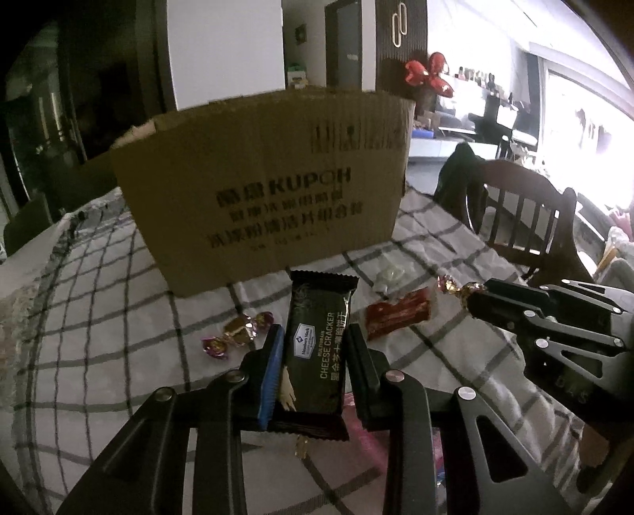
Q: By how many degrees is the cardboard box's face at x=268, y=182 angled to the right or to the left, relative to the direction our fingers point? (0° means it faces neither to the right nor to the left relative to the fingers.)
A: 23° right
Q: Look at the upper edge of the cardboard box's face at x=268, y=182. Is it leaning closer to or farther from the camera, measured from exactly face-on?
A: closer
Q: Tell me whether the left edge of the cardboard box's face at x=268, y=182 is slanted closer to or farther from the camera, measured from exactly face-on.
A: closer
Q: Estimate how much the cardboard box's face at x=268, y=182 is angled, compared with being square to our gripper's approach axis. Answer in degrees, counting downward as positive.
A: 31
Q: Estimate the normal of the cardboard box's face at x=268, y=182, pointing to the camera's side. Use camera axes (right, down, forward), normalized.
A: x=0.36, y=0.65, z=-0.67
